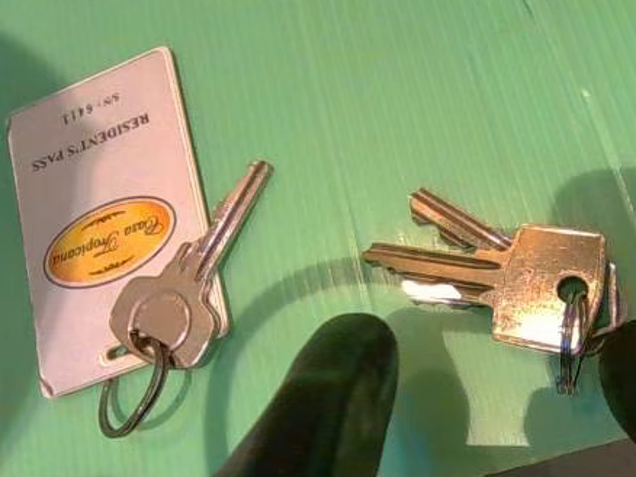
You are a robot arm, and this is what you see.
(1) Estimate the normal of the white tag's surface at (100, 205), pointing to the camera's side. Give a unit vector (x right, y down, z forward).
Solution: x=-0.42, y=-0.29, z=-0.86
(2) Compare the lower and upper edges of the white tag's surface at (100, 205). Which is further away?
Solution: The upper edge.
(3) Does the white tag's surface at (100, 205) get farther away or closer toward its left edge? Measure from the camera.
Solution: Farther away.
